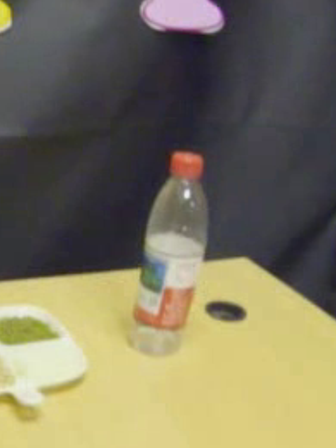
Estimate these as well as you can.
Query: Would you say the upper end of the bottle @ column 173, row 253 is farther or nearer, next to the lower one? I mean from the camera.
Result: nearer
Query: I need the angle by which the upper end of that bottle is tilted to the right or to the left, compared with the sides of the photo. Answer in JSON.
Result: {"direction": "right", "degrees": 9}
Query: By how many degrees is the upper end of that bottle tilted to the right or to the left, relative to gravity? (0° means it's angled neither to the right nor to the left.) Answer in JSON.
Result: {"direction": "none", "degrees": 0}
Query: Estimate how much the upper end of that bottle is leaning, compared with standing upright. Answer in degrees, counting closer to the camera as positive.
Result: -6
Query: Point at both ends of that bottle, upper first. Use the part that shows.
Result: column 185, row 151 and column 151, row 354
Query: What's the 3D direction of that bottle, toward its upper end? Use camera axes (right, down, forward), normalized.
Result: (0.14, -0.97, -0.19)
